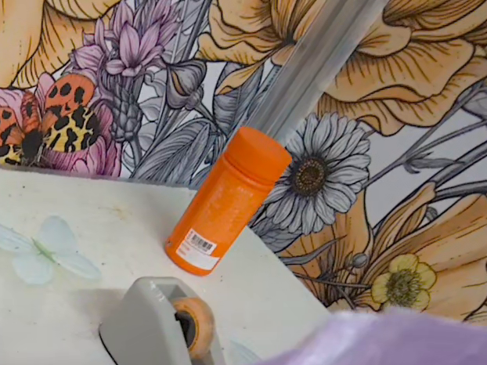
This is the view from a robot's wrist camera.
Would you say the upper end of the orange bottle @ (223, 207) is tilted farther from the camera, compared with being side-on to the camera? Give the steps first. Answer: Ends: upper (272, 138); lower (180, 267)
Axis, lower to upper (right, down, forward): x=0.57, y=-0.79, z=-0.23
Result: No.
